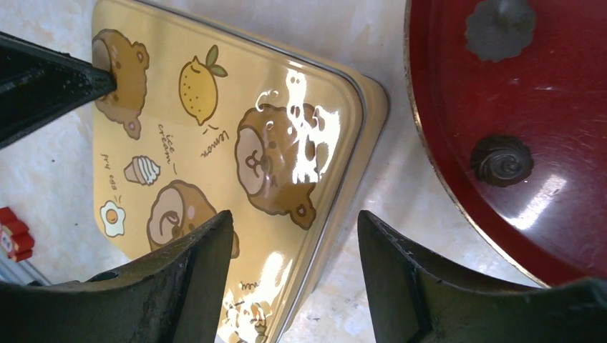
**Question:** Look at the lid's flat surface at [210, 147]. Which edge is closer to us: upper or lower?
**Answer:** upper

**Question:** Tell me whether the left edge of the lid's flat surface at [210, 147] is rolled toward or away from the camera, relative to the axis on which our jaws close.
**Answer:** away

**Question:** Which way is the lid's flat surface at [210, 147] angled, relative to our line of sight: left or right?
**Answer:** left

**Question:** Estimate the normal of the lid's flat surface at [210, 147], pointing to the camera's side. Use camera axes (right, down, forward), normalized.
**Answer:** (-0.44, 0.23, -0.87)

